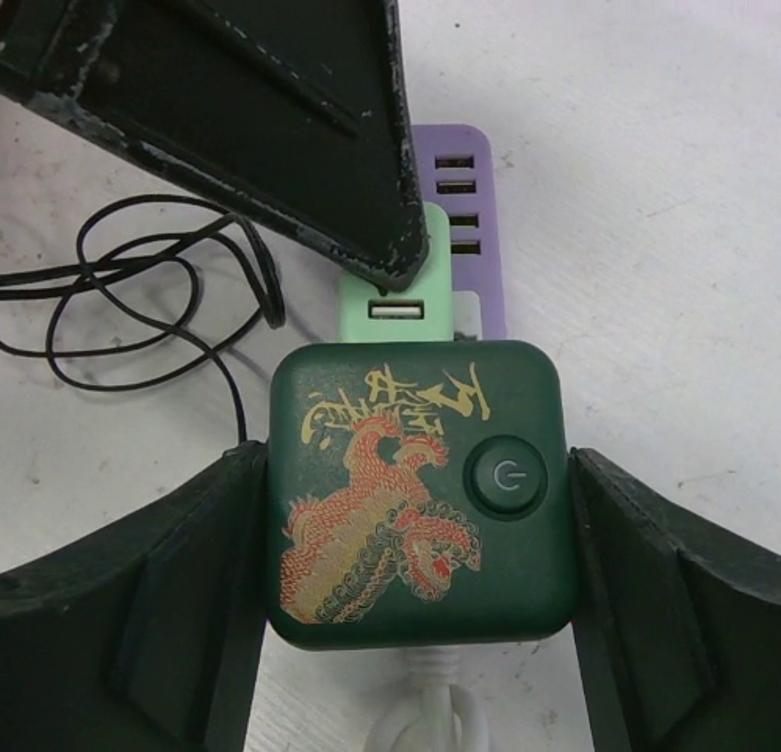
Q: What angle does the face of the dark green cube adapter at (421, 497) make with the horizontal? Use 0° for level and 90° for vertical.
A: 0 degrees
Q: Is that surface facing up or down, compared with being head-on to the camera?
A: Up
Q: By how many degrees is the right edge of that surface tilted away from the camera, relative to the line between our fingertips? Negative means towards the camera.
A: 2
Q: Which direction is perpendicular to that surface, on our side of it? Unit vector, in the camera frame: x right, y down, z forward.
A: [-0.02, -0.33, -0.94]
